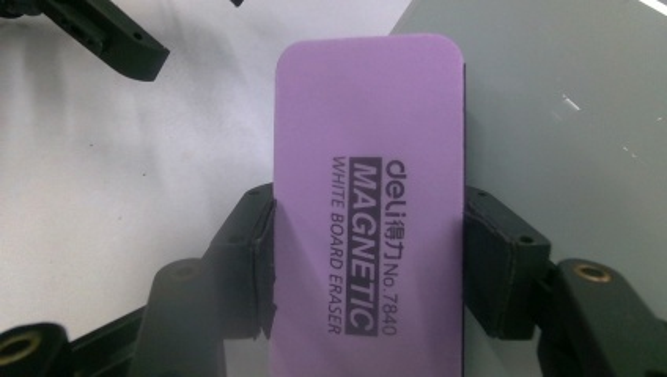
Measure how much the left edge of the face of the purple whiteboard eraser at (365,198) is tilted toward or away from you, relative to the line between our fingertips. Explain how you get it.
Normal (right, down, forward): [-0.17, -0.01, -0.99]
Line between the fingertips: [1.00, 0.01, 0.01]
Result: Away from me by 10 deg
